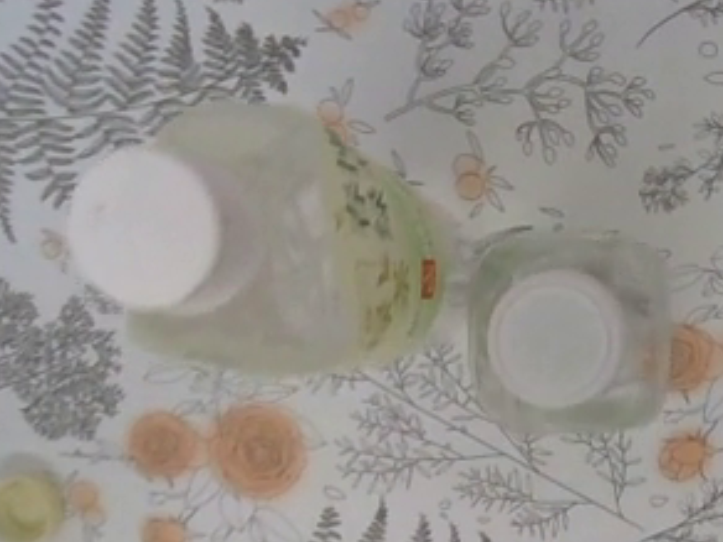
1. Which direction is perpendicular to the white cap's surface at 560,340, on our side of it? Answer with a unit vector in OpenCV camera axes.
x=-0.30, y=0.01, z=-0.95
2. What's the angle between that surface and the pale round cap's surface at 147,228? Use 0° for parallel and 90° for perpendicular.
4 degrees
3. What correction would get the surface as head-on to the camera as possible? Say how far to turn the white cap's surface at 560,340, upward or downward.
turn it up by 4 degrees
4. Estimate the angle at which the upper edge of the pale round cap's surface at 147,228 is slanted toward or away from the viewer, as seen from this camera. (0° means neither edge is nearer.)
away by 5 degrees
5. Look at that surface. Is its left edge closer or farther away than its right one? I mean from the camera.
farther away
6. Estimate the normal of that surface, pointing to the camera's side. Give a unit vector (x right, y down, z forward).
x=-0.25, y=-0.05, z=-0.97
